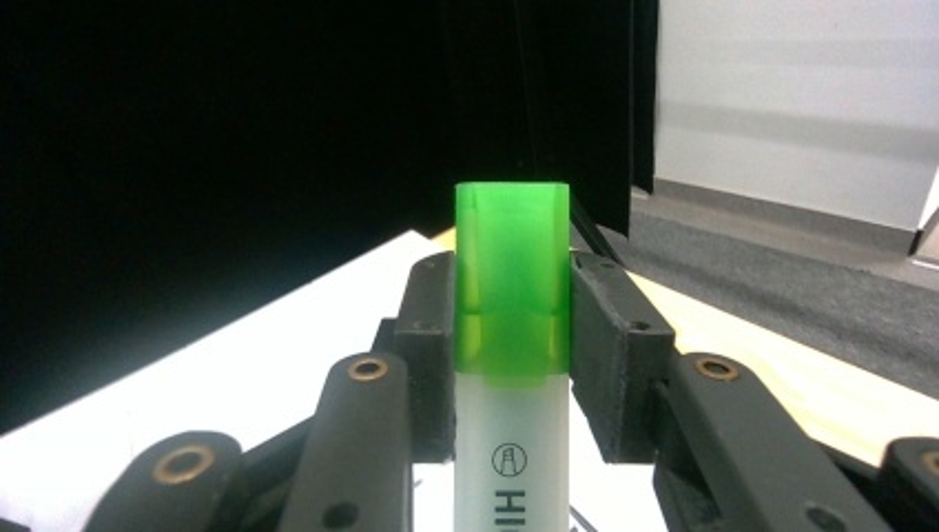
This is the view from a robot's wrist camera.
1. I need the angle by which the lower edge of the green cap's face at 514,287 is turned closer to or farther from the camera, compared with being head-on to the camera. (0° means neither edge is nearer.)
farther from the camera by 4 degrees
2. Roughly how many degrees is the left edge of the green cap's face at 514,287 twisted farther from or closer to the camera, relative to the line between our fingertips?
closer to the camera by 1 degree
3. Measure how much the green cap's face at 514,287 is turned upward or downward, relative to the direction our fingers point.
upward by 16 degrees
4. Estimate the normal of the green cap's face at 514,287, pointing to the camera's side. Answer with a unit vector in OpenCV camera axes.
x=0.02, y=0.02, z=-1.00
